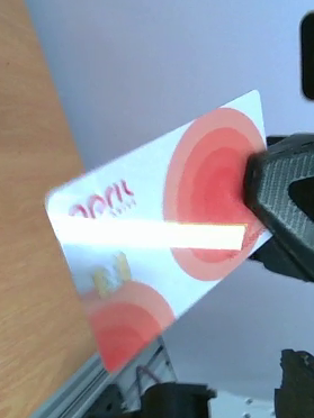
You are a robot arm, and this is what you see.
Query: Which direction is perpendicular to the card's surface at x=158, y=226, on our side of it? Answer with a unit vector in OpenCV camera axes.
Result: x=0.69, y=0.10, z=-0.72
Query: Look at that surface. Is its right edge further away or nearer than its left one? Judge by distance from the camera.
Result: Further away
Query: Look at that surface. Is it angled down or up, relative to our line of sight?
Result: Down
